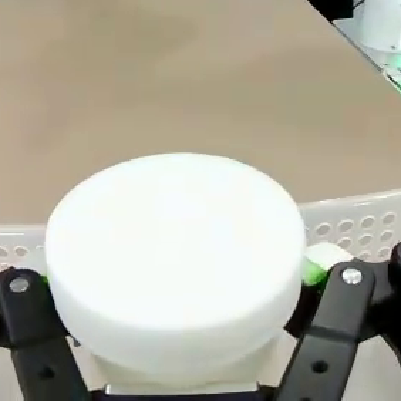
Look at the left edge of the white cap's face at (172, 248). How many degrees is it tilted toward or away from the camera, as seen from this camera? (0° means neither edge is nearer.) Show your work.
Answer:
Normal (right, down, forward): x=-0.04, y=-0.74, z=-0.67
Result: 5 degrees away
